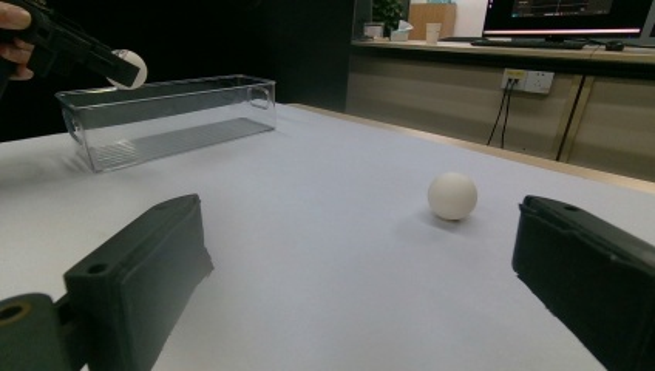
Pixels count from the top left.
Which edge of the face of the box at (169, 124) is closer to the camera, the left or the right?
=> the left edge
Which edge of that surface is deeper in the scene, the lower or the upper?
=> the lower edge
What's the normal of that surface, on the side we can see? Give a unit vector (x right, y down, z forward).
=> (0.72, 0.40, -0.57)
